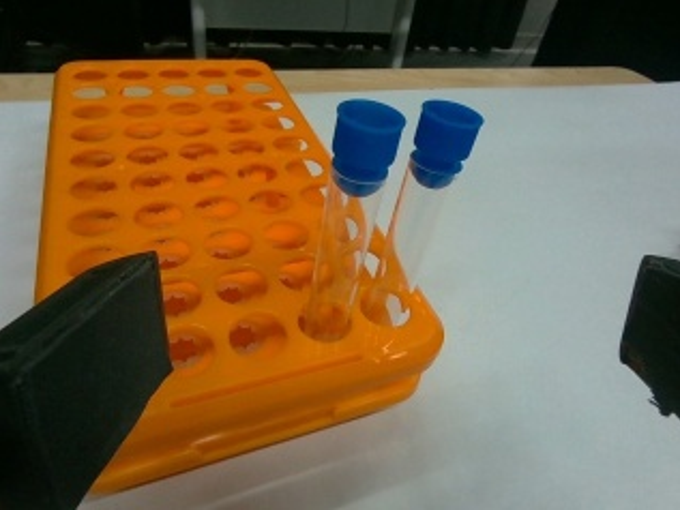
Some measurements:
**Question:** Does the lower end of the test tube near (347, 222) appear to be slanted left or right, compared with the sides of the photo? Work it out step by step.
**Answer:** Ends: lower (323, 340); upper (372, 100)
Result: Left

